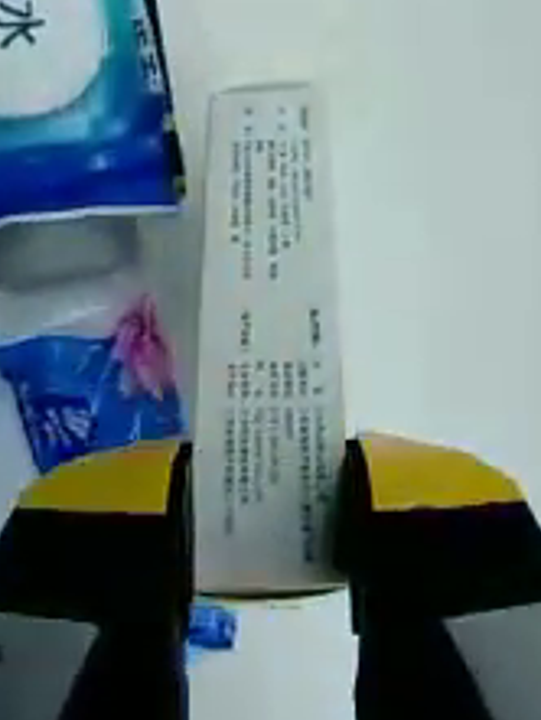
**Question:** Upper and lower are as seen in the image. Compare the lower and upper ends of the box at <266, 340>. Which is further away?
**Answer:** upper

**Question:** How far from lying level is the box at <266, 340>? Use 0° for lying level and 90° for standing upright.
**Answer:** 27°

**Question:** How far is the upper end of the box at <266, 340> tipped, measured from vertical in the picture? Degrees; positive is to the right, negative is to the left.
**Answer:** 1

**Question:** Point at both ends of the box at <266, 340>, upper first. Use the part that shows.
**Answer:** <268, 86> and <263, 592>

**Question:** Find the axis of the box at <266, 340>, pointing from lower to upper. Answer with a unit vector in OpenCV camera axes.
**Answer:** [0.01, -0.93, 0.38]

